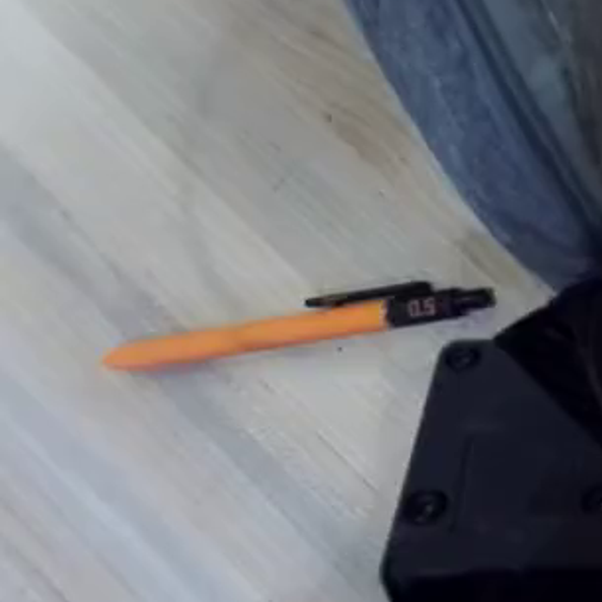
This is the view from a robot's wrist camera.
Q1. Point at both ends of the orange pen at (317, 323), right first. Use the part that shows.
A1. (491, 289) and (104, 366)

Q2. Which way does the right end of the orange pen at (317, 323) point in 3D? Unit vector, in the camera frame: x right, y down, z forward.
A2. [0.79, -0.17, -0.58]

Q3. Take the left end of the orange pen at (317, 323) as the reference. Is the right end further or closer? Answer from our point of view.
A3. Closer

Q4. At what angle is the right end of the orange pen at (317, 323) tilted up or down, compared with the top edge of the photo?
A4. Up by 11 degrees

